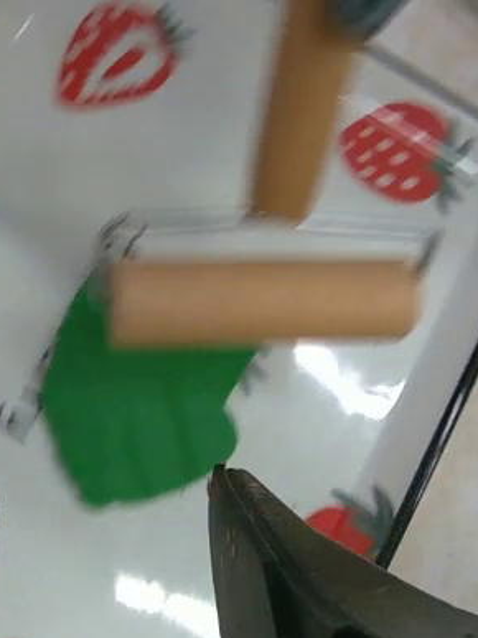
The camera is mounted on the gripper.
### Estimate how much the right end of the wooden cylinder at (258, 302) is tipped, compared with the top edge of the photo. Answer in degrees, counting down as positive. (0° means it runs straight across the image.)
-2

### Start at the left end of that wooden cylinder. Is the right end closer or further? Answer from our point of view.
Further

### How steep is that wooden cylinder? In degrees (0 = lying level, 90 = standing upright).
3 deg

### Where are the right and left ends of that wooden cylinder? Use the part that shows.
(420, 297) and (109, 308)

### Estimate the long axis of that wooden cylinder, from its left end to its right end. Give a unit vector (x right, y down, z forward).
(0.97, -0.03, 0.24)

